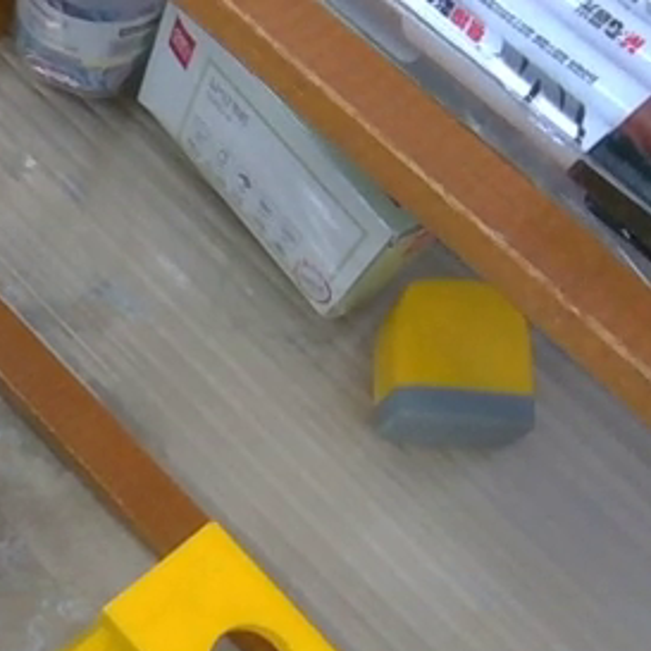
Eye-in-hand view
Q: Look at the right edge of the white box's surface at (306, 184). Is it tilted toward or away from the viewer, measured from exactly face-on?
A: toward the viewer
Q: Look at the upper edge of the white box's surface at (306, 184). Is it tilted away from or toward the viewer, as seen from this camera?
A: toward the viewer
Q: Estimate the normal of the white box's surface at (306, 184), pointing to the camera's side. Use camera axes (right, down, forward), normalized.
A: x=-0.69, y=0.43, z=-0.59
